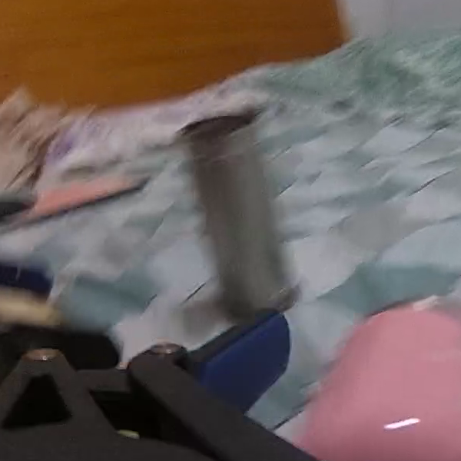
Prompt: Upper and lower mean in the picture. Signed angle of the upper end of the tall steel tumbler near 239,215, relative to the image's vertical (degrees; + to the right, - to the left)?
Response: -11

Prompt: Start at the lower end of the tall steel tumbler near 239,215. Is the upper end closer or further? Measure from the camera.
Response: Closer

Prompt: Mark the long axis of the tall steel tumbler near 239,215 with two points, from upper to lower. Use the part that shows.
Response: 222,115 and 261,315

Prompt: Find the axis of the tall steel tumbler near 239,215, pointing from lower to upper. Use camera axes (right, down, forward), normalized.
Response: (-0.19, -0.91, -0.37)

